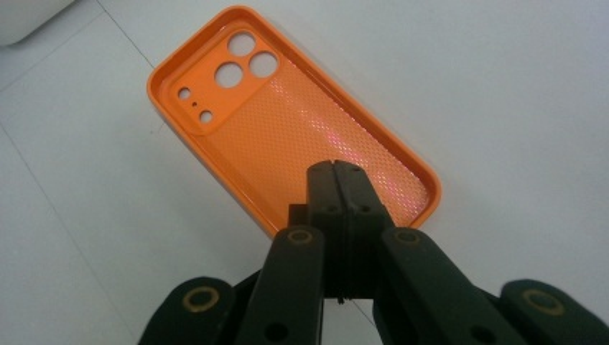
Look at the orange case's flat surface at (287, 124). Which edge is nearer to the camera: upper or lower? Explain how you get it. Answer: Normal (right, down, forward): x=-0.10, y=-0.21, z=-0.97
Result: Lower
